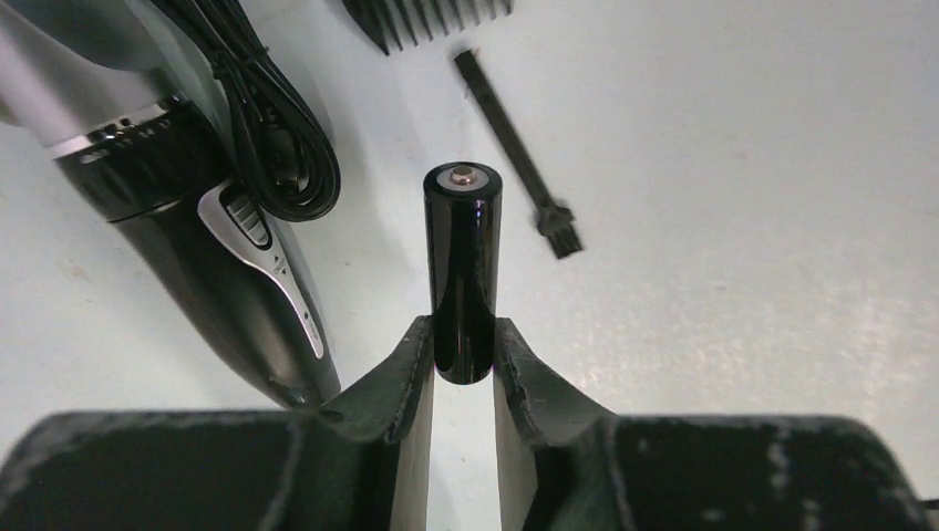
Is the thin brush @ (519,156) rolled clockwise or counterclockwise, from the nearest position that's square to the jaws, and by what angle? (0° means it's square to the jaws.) 32° CCW
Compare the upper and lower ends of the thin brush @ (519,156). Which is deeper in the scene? lower
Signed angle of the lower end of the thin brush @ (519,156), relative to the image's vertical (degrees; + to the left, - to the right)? -29
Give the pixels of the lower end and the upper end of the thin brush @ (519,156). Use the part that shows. (572,253) and (462,53)
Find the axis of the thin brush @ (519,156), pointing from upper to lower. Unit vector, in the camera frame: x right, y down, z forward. [0.51, 0.74, 0.43]
